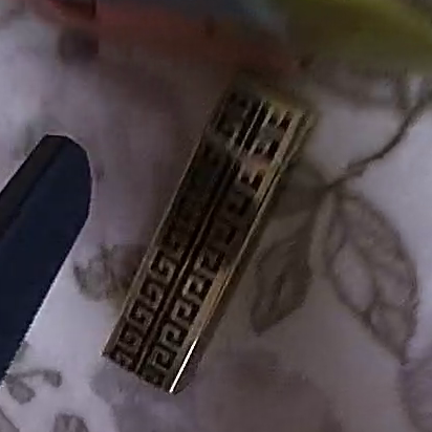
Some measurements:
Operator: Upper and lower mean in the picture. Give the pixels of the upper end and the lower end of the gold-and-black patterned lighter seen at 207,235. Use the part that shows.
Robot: 271,87 and 143,380
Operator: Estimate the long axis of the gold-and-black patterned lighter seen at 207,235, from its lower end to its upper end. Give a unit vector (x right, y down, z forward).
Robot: x=0.39, y=-0.88, z=-0.27
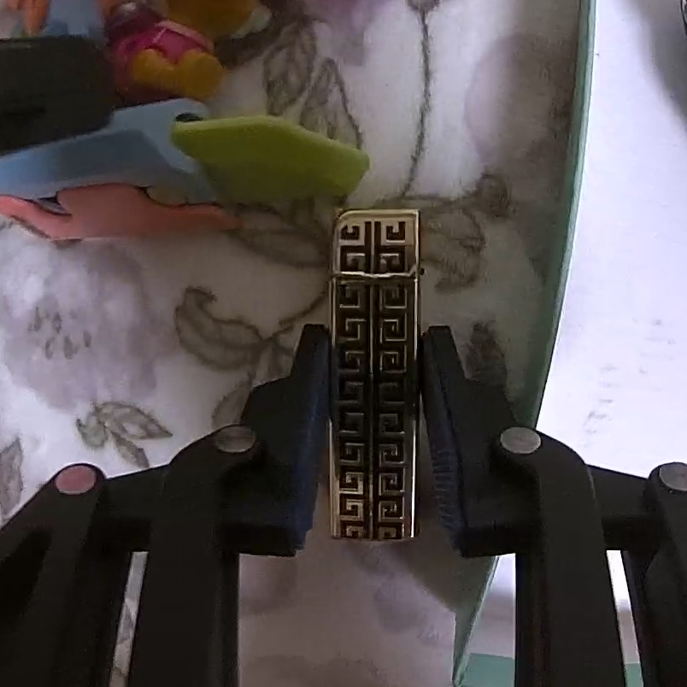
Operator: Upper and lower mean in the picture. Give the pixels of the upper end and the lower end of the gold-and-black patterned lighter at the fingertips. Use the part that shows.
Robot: 375,210 and 375,540
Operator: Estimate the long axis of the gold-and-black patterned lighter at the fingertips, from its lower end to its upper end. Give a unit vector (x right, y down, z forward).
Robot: x=0.00, y=-0.99, z=-0.11
